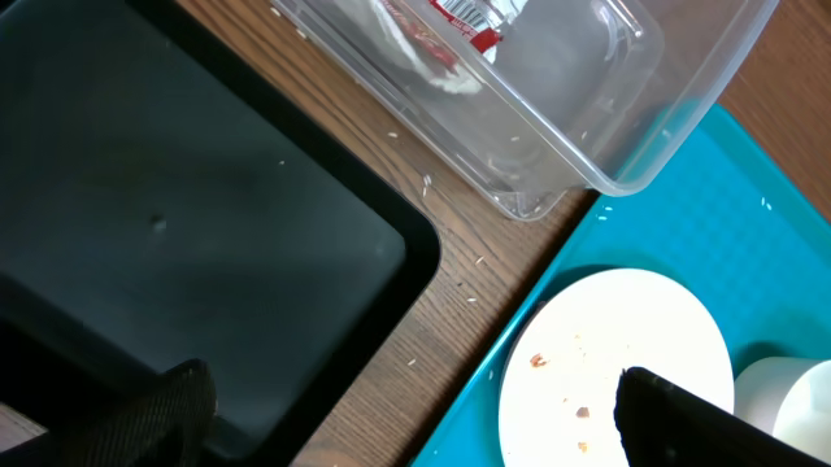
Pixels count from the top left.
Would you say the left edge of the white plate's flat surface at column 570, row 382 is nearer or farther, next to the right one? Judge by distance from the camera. Nearer
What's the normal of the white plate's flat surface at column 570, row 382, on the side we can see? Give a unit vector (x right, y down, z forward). x=0.25, y=0.00, z=-0.97
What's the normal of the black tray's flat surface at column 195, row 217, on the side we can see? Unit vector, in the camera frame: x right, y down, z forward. x=0.25, y=-0.02, z=-0.97
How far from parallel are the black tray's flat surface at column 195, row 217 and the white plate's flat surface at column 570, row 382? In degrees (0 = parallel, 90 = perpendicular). 1 degree
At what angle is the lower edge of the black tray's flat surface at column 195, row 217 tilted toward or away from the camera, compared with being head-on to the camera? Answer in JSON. {"direction": "toward", "degrees": 3}
